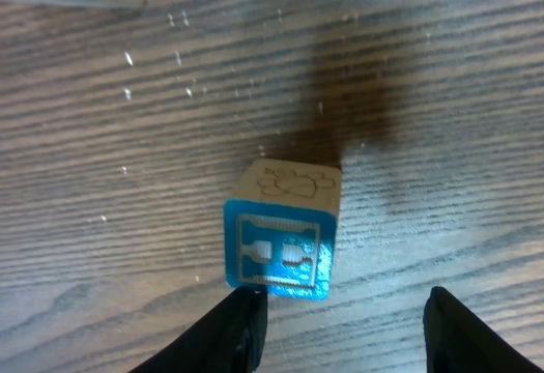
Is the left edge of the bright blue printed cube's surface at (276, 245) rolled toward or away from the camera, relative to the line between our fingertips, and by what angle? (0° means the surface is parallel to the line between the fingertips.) 1 degree away from the camera
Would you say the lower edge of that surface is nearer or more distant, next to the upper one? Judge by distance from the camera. more distant
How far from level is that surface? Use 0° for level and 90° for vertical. 11 degrees
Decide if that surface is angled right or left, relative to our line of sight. left
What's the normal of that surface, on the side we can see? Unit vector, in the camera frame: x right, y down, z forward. x=-0.19, y=0.24, z=-0.95
